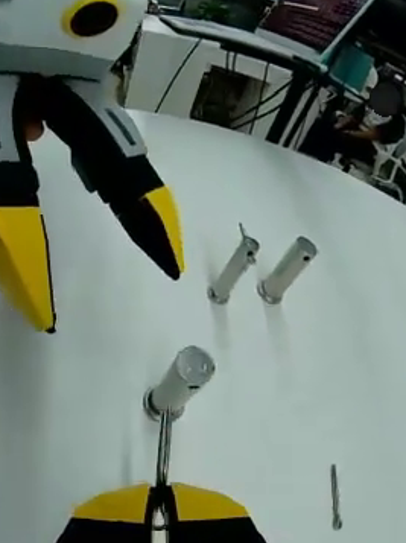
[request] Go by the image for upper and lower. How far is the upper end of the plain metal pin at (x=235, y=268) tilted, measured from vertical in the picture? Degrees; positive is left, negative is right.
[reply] -34
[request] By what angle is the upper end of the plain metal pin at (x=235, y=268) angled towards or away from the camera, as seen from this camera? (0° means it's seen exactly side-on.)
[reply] towards by 41°
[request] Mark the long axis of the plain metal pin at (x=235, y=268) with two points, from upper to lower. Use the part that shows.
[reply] (x=257, y=235) and (x=213, y=301)
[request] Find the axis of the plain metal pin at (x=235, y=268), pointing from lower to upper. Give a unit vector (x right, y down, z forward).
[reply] x=0.36, y=-0.62, z=-0.69
